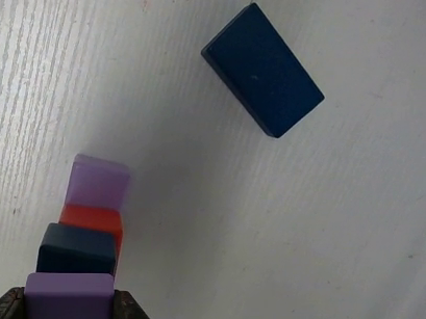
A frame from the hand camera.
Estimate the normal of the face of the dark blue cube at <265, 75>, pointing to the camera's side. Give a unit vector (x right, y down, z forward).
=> (0.24, 0.18, -0.95)
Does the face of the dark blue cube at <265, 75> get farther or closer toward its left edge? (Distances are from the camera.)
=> closer
